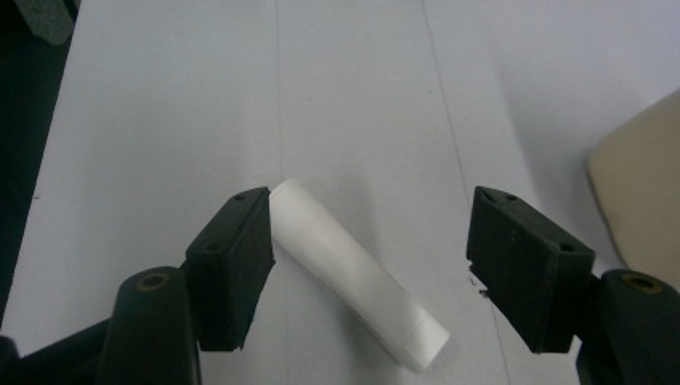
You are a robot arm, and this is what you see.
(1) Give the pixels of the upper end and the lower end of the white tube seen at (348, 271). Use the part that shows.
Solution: (272, 192) and (434, 359)
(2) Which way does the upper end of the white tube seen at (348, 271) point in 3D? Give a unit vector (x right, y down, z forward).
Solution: x=-0.70, y=-0.70, z=0.14
